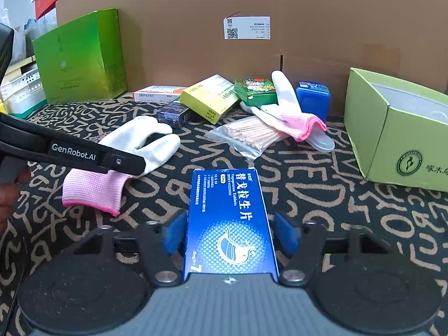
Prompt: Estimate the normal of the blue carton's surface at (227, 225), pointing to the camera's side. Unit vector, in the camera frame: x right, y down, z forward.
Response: [-0.04, -0.77, -0.64]

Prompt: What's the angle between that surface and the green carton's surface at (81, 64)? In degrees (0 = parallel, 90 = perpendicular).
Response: 88°.

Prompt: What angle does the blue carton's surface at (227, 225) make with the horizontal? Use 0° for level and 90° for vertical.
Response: 2°.

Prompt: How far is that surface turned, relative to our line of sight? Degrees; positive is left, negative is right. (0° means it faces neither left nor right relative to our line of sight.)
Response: 2

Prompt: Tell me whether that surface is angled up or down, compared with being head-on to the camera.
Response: Up.

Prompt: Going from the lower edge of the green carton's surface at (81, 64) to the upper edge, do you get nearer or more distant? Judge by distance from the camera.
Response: Nearer.

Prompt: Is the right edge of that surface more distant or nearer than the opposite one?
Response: Nearer.

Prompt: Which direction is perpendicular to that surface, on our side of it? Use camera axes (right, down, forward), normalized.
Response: [-0.19, 0.66, -0.73]

